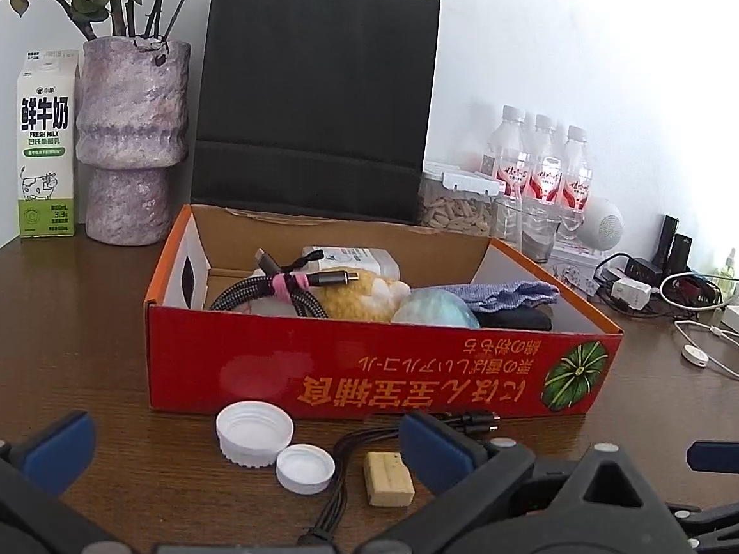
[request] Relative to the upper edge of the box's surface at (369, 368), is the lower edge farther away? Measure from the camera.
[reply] Yes.
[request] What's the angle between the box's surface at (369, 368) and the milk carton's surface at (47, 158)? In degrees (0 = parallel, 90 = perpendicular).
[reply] 13°.
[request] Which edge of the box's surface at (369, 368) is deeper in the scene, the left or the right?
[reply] Right.
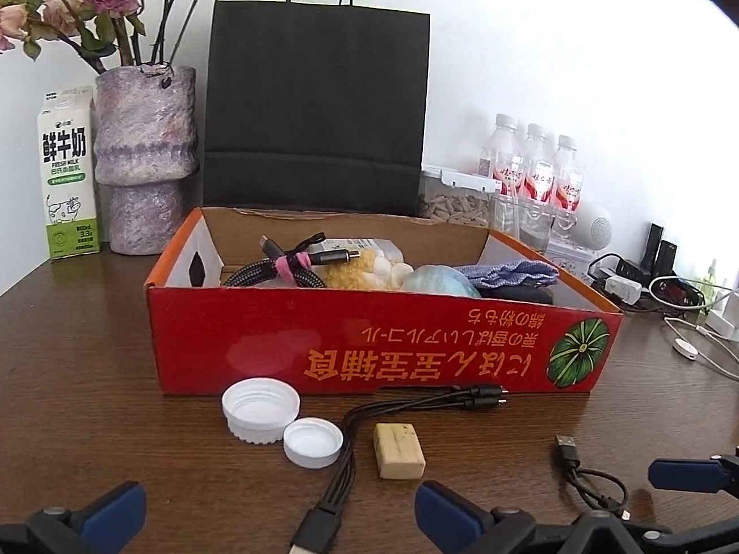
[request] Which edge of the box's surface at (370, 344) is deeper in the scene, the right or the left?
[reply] Right.
